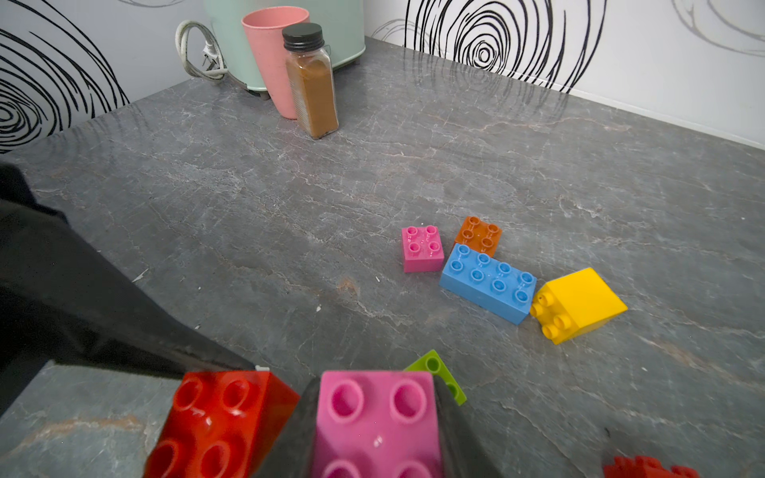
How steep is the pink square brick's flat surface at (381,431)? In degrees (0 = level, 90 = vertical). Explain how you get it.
Normal (right, down, forward): (-0.01, -0.55, -0.84)
Up: (0.00, -0.62, -0.79)
Result: 5 deg

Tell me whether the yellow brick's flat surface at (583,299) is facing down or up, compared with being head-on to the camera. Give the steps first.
Normal (right, down, forward): (-0.01, -0.62, -0.78)
Result: up

